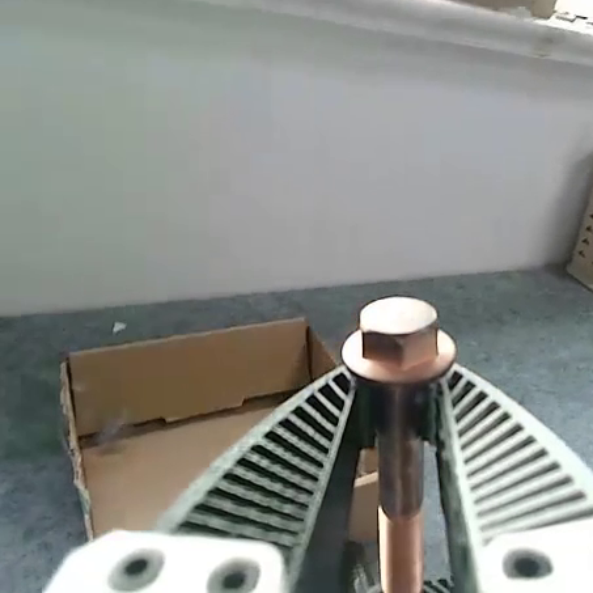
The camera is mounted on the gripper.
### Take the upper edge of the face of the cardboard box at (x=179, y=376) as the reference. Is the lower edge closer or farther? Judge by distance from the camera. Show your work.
Normal (right, down, forward): (0.38, 0.14, -0.91)
Result: farther

